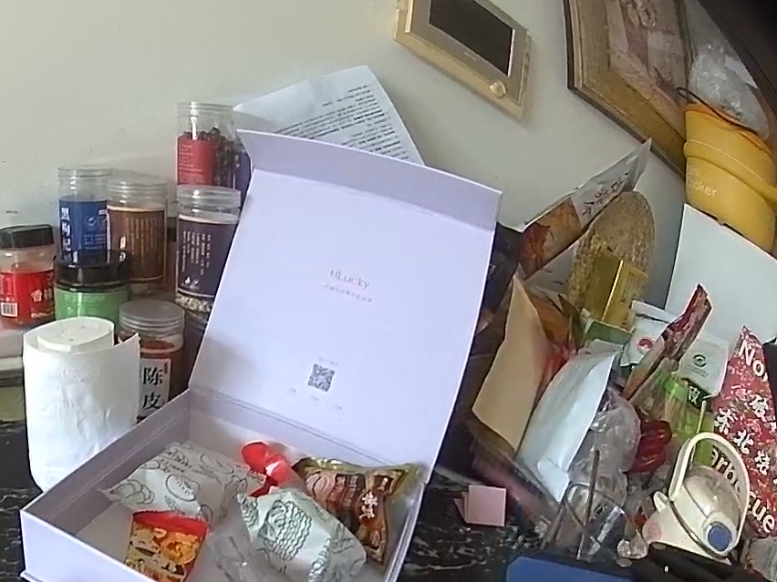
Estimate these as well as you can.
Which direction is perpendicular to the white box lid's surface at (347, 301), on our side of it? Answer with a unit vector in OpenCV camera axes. x=-0.03, y=-0.31, z=-0.95
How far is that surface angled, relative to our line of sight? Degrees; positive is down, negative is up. -17
